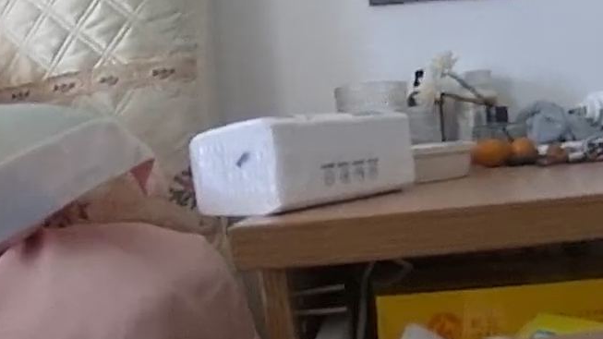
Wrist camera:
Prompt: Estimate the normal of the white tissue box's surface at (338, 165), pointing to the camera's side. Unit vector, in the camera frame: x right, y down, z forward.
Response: [0.68, -0.07, -0.73]

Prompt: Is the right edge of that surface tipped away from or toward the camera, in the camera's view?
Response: Away.

